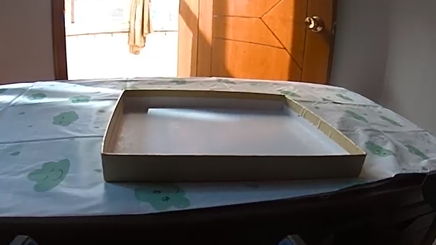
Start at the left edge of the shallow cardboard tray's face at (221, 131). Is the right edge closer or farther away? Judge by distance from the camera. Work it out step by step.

Normal (right, down, forward): x=0.10, y=-0.93, z=-0.35
Result: Farther away.

